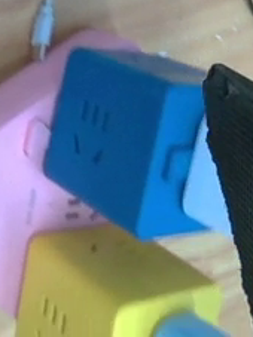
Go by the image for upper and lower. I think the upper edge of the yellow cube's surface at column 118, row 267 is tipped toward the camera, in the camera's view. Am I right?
No.
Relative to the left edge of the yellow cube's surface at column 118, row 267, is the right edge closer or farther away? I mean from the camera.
Farther away.
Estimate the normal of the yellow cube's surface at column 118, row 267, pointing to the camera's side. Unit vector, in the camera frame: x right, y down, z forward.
x=0.17, y=-0.93, z=-0.33
